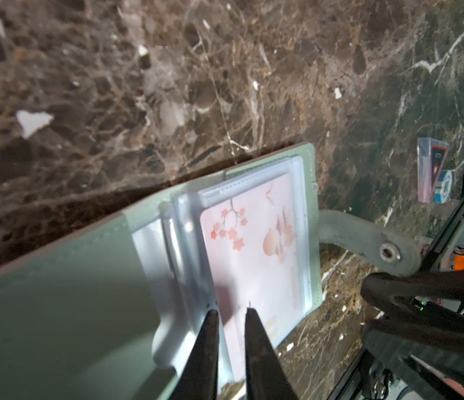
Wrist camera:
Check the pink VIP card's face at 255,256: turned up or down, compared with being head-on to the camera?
down

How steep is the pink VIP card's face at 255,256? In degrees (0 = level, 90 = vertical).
3 degrees

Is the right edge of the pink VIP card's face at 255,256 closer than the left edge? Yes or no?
no

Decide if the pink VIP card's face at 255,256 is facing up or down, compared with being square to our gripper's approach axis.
up

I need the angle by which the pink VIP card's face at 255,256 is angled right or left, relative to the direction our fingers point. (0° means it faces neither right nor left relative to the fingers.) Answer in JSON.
{"direction": "right", "degrees": 37}

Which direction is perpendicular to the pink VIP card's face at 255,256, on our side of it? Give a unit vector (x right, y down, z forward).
(0.60, 0.15, -0.79)

